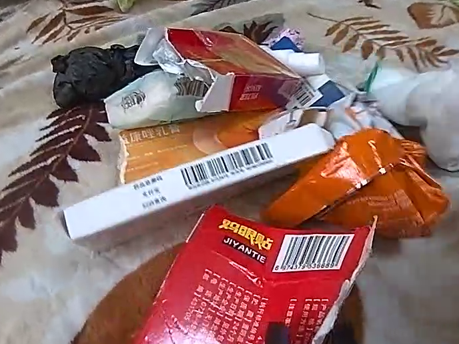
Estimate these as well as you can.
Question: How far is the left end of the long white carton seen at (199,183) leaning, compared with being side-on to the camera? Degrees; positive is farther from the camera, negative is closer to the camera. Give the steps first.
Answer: Ends: left (70,238); right (332,134)
Axis, right to left (right, down, forward): [-0.92, 0.35, -0.16]
Result: -6

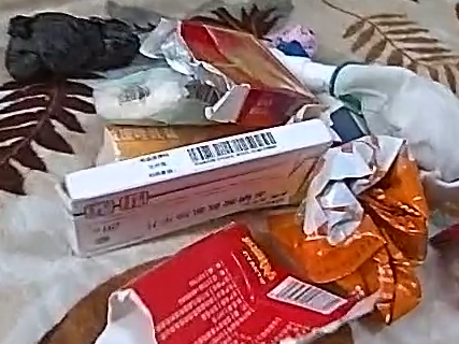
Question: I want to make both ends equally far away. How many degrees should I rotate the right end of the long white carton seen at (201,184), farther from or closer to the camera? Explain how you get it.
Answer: Ends: right (337,148); left (67,223)
Axis, left to right (right, down, forward): [0.94, -0.26, 0.22]
Result: turn it 10° closer to the camera

